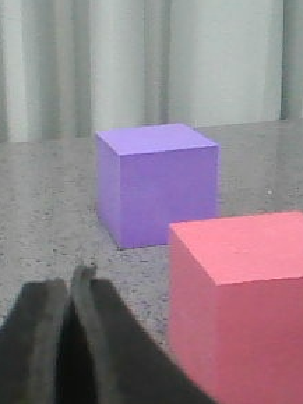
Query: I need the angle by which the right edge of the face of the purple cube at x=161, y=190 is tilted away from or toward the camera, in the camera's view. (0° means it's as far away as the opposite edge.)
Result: 20° away
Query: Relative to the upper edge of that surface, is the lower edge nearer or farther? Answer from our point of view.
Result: farther
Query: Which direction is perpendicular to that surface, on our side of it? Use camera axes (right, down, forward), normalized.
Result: [0.31, 0.32, -0.90]
